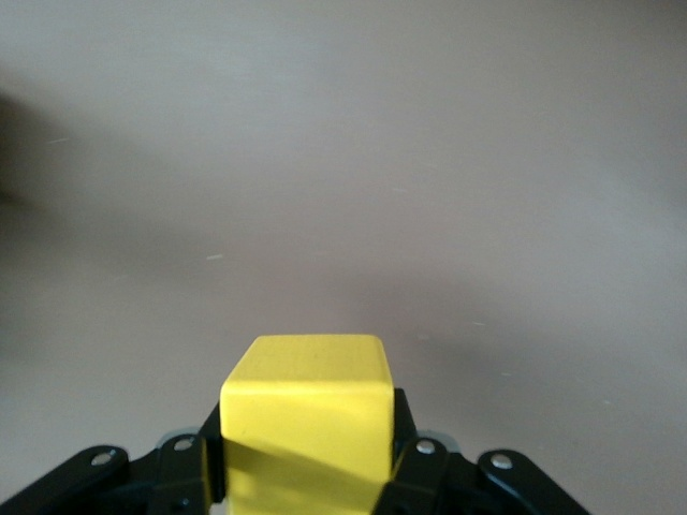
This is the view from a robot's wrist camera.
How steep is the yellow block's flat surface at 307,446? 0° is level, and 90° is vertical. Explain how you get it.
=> Normal (right, down, forward): [0.01, 0.08, -1.00]
Up: [-0.08, 0.18, -0.98]
Result: 8 degrees
